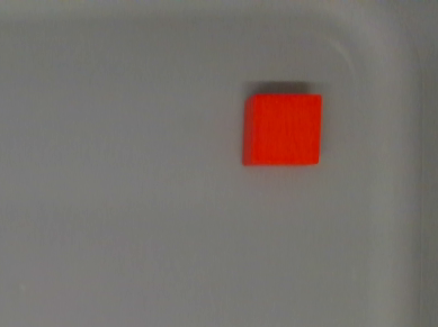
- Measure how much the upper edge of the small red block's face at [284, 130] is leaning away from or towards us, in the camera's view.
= 6° away from us
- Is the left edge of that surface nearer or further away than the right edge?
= nearer
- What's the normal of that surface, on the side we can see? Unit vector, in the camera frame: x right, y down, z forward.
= [0.23, -0.07, -0.97]
